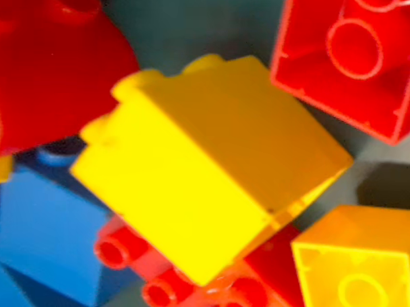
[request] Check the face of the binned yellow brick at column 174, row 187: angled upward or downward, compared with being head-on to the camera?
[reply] Down
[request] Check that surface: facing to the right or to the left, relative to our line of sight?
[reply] Left
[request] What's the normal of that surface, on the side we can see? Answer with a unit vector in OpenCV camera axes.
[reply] (-0.65, 0.35, -0.67)
